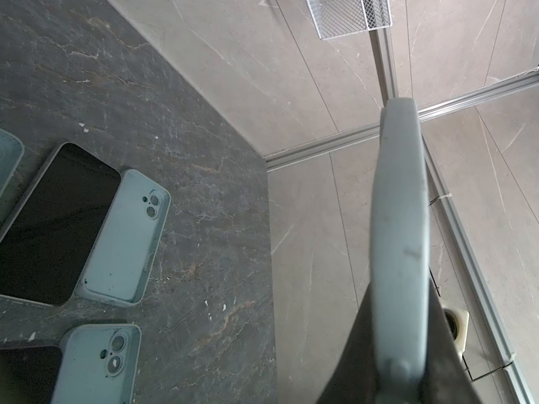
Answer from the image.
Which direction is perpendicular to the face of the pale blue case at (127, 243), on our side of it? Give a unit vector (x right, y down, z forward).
(0.90, -0.25, -0.36)
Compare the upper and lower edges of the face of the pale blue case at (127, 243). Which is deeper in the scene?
upper
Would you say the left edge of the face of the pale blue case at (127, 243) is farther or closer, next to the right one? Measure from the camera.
closer
